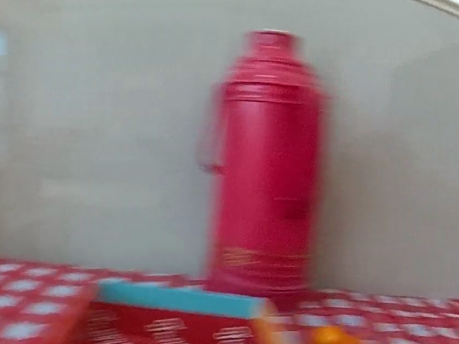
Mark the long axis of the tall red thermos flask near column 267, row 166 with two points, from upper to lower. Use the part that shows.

column 269, row 31 and column 252, row 302

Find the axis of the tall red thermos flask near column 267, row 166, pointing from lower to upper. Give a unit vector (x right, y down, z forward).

[0.08, -1.00, -0.04]

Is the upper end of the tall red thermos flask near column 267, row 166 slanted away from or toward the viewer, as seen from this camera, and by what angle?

1 degree toward

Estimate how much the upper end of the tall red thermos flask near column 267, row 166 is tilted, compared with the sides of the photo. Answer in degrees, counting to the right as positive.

4

